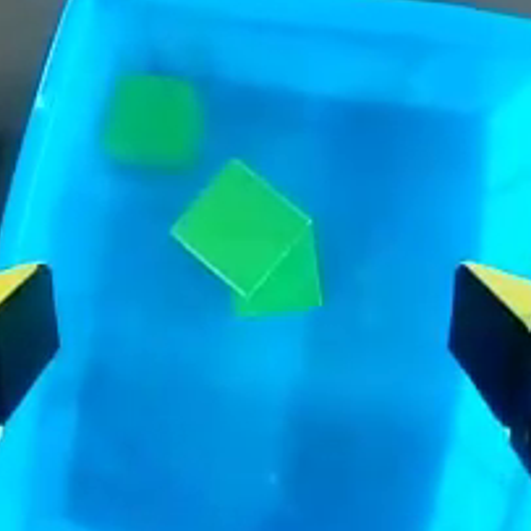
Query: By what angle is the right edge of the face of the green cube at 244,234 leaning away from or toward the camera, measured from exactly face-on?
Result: Toward by 6°.
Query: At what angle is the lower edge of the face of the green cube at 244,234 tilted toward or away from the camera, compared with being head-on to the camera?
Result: Toward by 6°.
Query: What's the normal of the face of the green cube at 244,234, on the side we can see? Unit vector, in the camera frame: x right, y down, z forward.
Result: [-0.06, -0.05, -1.00]
